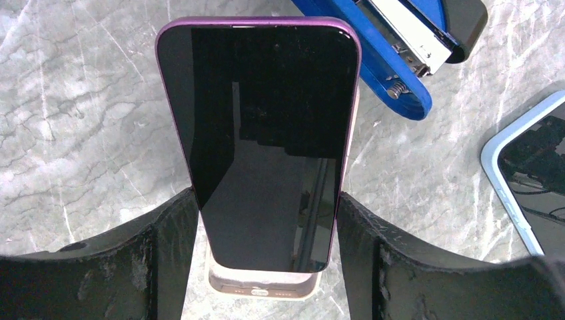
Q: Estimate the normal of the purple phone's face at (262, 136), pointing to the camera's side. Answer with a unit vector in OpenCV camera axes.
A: x=-0.09, y=0.61, z=-0.79
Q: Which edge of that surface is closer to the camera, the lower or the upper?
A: the upper edge
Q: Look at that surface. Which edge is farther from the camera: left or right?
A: the left edge
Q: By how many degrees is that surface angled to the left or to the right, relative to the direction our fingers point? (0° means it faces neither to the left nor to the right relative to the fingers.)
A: to the left by 5 degrees
